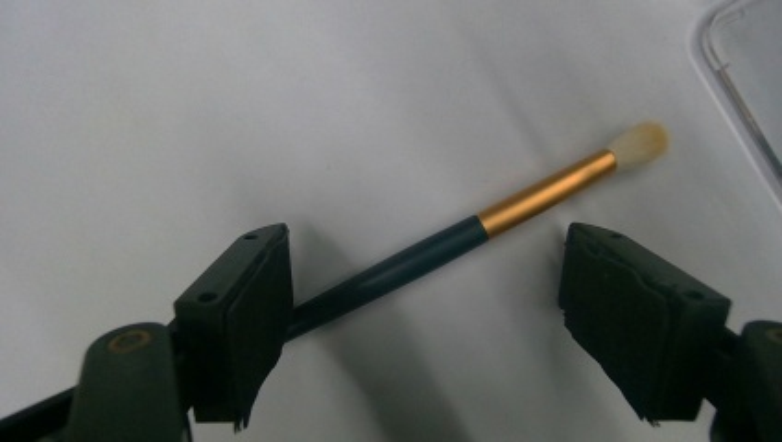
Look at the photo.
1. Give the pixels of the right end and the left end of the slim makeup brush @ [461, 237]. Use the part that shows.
[665, 131] and [283, 330]
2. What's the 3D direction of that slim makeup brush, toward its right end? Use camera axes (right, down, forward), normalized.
x=0.88, y=-0.47, z=-0.11
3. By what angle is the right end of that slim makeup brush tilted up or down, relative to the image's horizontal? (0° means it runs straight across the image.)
27° up.
